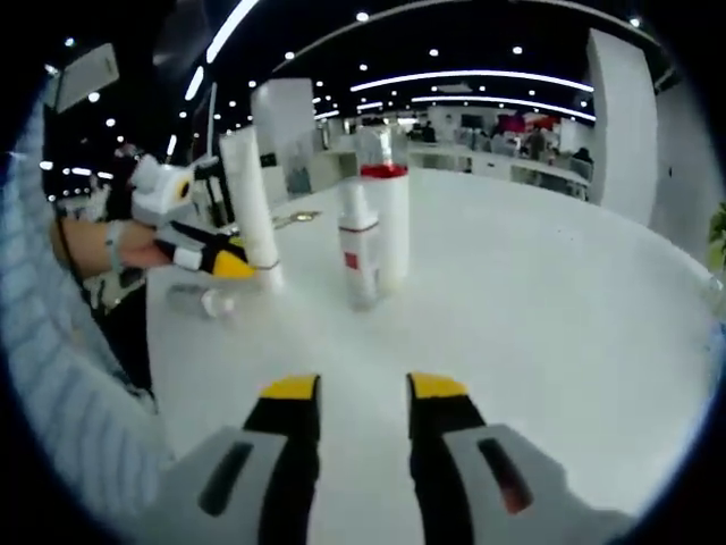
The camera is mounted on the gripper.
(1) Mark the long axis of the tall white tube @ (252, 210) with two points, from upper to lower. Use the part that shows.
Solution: (237, 129) and (274, 290)
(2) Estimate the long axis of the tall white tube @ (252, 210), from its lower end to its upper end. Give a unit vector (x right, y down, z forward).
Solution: [-0.09, -0.86, -0.49]
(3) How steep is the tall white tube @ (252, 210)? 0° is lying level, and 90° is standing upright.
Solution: 88°
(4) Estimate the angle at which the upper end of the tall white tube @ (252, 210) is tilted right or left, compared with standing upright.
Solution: 1° right
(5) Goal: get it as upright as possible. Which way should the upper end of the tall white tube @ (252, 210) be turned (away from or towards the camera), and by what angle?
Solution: Turn it 2° towards the camera
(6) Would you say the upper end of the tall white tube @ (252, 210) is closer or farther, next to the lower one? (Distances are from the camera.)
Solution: Closer
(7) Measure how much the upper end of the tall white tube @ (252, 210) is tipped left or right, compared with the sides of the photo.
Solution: 13° left
